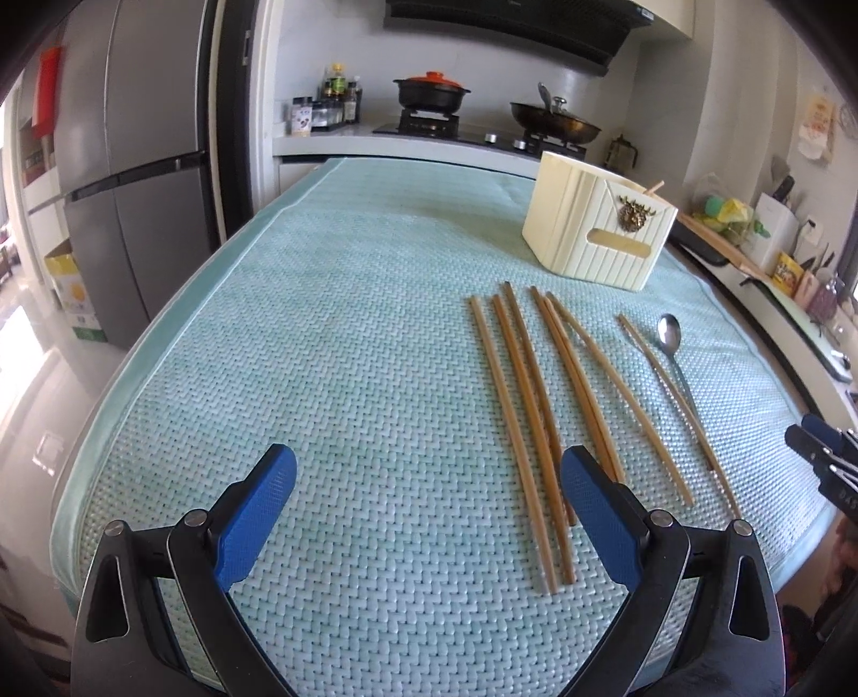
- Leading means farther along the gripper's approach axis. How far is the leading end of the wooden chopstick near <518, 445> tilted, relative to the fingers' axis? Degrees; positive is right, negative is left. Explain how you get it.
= Ends: upper <472, 296>; lower <553, 593>
Axis, lower to upper (right, down, forward): (-0.08, -0.66, 0.74)
Fingers: (-0.02, -0.25, 0.97)
Result: -4
